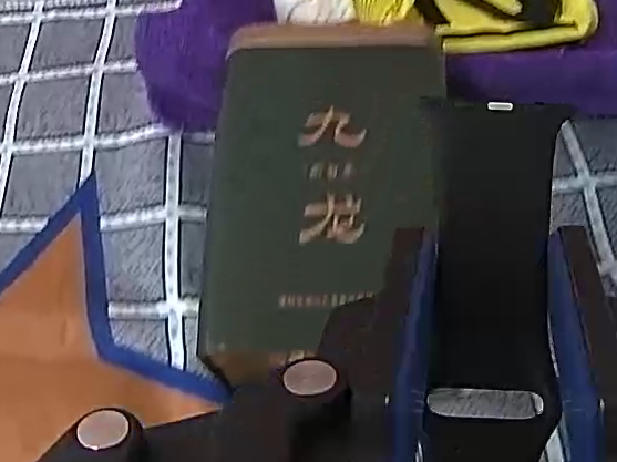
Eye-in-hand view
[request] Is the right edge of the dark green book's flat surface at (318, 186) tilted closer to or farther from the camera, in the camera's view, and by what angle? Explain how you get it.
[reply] Normal (right, down, forward): (-0.09, -0.45, -0.89)
Result: closer by 5 deg
